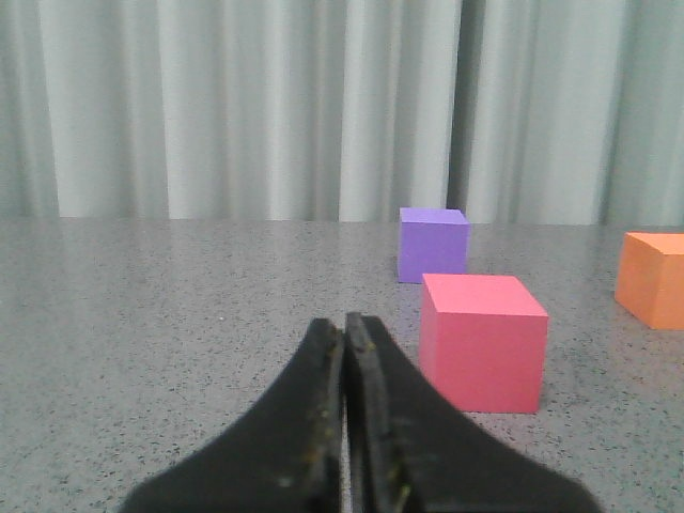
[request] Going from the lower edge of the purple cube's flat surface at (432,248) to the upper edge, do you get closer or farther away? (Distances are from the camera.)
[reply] Closer
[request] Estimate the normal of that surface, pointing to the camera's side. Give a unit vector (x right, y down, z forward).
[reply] x=-0.06, y=0.32, z=-0.94
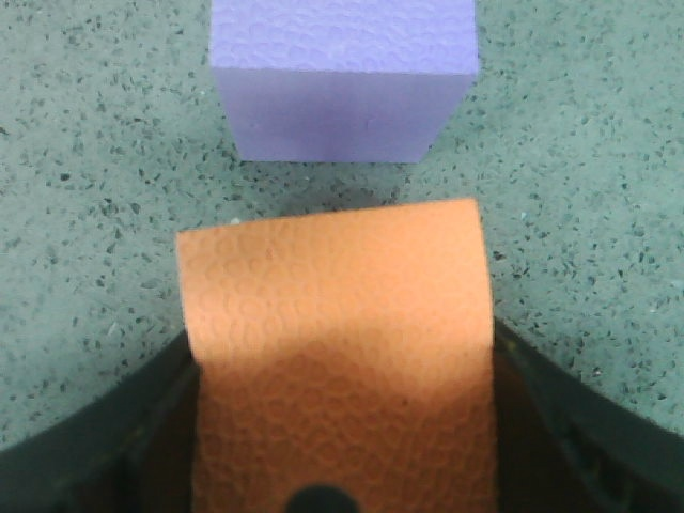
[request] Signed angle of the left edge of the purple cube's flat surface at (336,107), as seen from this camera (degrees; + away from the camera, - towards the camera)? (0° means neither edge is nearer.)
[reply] -1
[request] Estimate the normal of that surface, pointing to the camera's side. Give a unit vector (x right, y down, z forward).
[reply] x=0.01, y=0.99, z=-0.17
